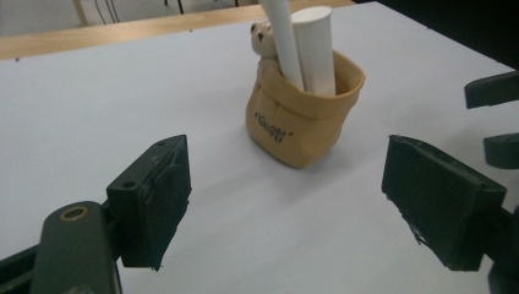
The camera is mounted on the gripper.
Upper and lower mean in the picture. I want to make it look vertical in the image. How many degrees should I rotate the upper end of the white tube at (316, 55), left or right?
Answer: Turn it right by 9°
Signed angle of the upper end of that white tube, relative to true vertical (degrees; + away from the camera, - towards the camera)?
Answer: 5
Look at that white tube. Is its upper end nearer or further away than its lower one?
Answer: Nearer
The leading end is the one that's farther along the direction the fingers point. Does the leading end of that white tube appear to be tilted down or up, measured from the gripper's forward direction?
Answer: Down
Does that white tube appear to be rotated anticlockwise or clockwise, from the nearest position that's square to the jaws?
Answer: Anticlockwise
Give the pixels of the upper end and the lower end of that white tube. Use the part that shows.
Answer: (308, 8) and (323, 98)
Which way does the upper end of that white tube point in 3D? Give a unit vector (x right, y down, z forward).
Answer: (-0.28, -0.78, -0.56)
